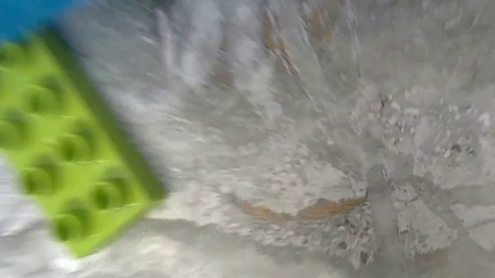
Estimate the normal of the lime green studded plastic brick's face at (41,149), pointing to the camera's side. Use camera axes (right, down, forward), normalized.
(-0.40, 0.04, -0.92)

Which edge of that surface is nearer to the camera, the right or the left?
The right edge

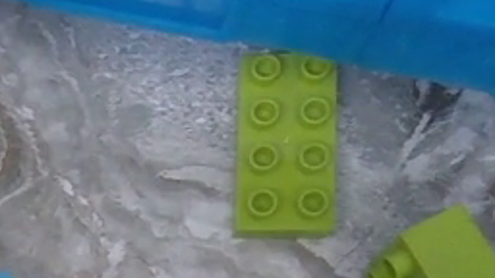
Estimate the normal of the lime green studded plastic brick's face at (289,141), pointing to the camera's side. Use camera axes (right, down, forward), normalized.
(0.09, -0.41, -0.91)

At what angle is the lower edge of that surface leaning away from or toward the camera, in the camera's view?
Toward the camera by 24°

